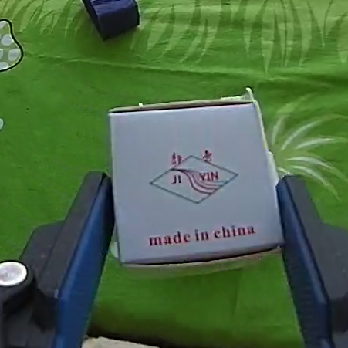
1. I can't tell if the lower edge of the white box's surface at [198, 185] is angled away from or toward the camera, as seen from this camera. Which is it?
toward
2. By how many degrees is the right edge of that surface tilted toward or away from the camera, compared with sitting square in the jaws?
3 degrees away
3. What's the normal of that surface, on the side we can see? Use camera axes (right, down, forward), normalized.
x=0.01, y=-0.32, z=-0.95
